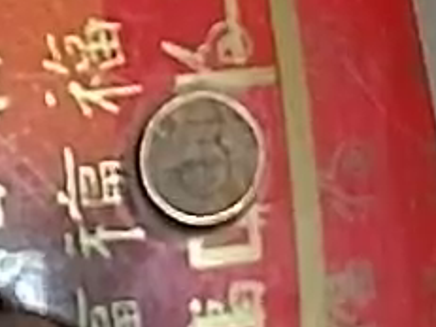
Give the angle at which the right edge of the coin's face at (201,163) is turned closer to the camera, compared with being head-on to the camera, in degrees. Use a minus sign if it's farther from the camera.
-16
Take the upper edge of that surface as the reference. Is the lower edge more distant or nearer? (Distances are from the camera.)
Nearer.
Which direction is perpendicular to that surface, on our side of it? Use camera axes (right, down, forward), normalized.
(0.29, -0.17, -0.94)
